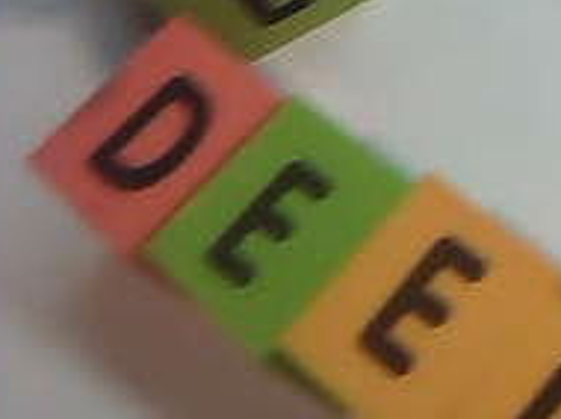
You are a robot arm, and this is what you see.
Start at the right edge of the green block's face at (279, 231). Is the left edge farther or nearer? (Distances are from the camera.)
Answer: Farther.
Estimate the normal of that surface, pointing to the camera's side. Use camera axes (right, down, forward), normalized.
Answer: x=-0.44, y=-0.39, z=-0.81
